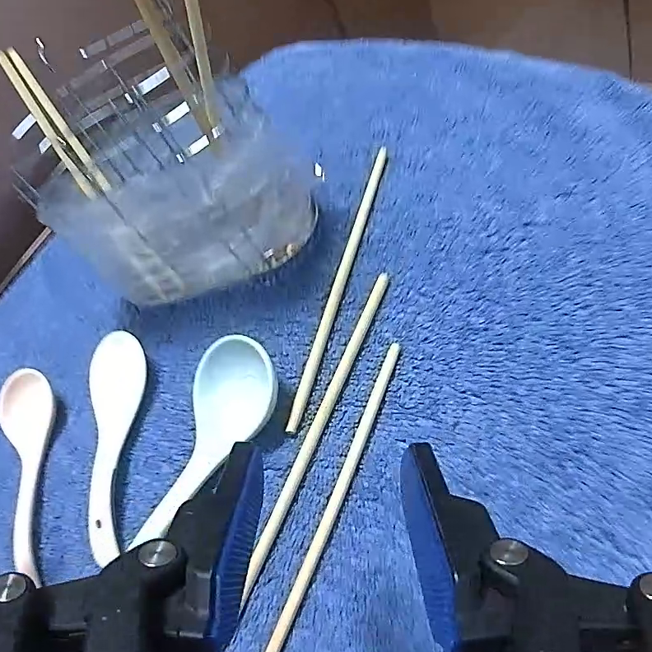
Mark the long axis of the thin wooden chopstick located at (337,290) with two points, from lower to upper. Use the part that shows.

(289,434) and (385,147)

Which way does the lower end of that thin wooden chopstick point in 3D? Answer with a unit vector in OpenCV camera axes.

x=-0.28, y=0.83, z=-0.48

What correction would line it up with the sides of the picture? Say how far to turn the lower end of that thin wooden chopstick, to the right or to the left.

Turn it 18 degrees to the right.

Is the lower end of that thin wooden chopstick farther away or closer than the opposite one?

Closer.

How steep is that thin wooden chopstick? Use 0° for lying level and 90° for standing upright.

1 degree.

